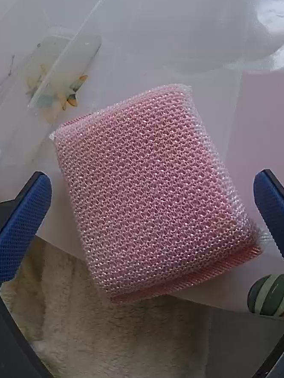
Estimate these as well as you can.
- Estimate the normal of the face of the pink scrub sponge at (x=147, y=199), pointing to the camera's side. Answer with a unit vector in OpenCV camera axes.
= (-0.23, -0.11, -0.97)
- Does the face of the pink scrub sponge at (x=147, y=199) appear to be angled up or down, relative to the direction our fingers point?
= Up.
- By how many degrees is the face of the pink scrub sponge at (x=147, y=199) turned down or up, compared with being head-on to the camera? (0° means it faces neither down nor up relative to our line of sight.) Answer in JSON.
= {"direction": "up", "degrees": 4}
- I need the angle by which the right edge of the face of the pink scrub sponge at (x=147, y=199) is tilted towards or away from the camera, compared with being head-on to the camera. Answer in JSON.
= {"direction": "towards", "degrees": 12}
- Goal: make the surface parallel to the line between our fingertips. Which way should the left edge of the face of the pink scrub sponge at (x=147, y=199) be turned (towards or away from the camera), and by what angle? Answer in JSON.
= {"turn": "towards", "degrees": 11}
